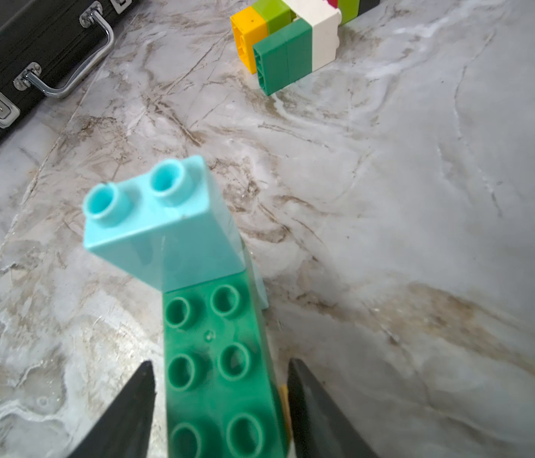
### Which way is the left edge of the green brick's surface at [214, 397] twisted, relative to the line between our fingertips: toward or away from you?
Away.

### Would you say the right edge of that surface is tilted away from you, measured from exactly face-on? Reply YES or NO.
NO

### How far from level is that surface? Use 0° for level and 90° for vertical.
3 deg.

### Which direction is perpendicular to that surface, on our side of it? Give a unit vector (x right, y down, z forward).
[-0.15, -0.40, -0.91]

